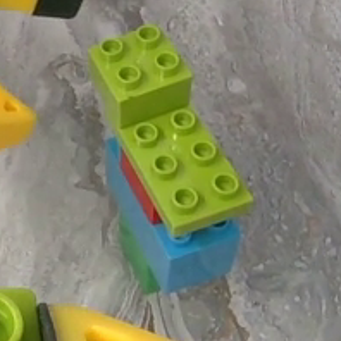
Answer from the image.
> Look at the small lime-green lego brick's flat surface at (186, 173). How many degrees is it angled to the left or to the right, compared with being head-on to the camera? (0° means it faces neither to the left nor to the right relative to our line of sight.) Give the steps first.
Normal (right, down, forward): x=0.04, y=-0.49, z=-0.87
Result: Right by 4°.
